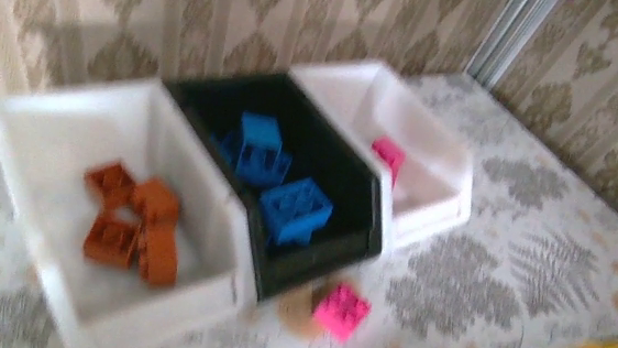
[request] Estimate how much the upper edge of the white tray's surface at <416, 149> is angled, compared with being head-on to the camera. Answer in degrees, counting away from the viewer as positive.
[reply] -6
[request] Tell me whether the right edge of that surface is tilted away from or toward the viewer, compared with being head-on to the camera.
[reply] toward
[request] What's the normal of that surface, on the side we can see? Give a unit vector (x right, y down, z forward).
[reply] x=-0.75, y=0.13, z=-0.65
